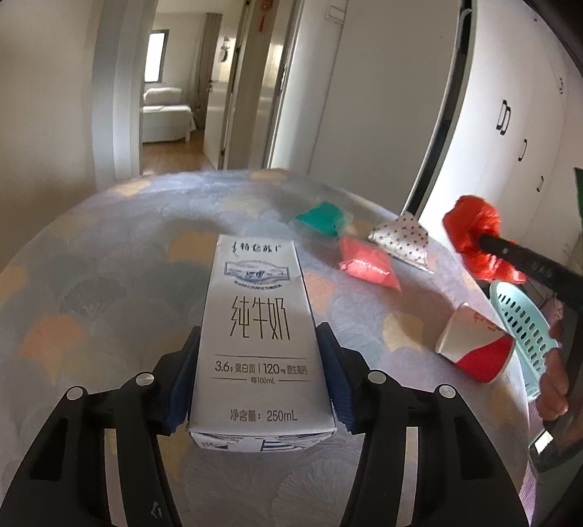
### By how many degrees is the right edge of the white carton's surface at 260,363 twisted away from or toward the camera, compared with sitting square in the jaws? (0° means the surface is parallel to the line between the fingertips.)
5 deg away from the camera

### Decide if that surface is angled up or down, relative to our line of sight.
Up

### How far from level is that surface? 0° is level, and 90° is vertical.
6 deg

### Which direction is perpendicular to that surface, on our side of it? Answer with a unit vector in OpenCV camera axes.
[0.17, -0.80, -0.58]

